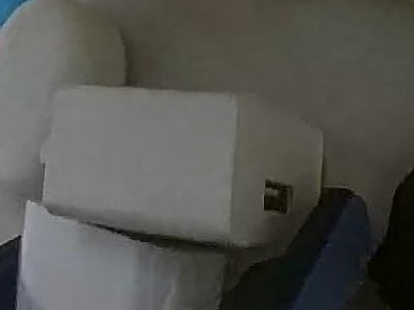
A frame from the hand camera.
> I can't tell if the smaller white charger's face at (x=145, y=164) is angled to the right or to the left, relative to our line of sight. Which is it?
left
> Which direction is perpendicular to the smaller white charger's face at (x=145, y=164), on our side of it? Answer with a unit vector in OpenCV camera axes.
[-0.52, -0.14, -0.84]
